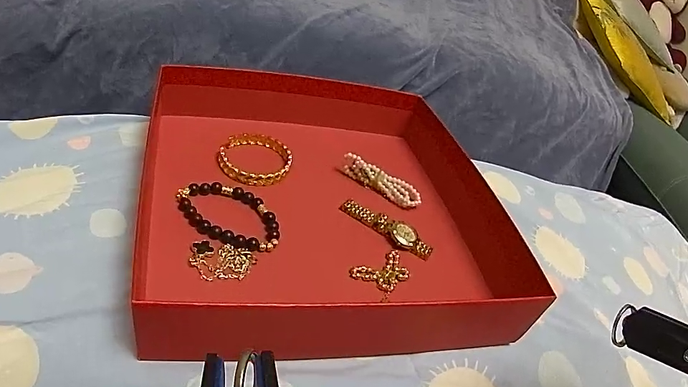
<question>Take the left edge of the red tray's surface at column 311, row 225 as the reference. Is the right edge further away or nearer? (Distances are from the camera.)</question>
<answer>Further away.</answer>
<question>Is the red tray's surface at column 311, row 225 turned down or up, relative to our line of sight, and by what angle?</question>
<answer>Up by 47°.</answer>
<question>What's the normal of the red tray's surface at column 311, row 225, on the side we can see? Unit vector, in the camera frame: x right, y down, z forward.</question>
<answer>[0.29, -0.75, -0.59]</answer>
